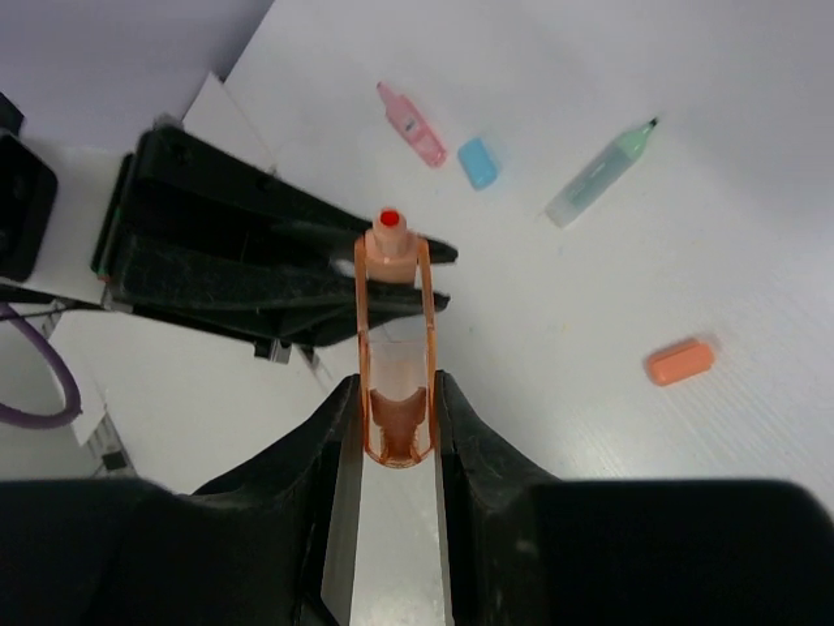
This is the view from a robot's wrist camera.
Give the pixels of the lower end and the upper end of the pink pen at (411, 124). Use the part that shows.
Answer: (442, 164) and (378, 83)
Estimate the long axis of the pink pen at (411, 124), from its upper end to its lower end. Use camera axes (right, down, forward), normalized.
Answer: x=0.52, y=0.78, z=-0.34
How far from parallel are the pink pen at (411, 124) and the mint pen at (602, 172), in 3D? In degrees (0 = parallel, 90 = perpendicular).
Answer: 89°.
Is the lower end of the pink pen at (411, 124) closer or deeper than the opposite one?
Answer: Closer.
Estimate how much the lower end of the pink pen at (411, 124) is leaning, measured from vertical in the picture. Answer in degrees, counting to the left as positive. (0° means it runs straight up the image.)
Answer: -38
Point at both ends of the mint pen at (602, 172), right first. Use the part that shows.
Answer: (657, 119) and (552, 220)
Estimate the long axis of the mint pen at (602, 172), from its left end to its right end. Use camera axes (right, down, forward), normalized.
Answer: x=0.63, y=-0.64, z=-0.45
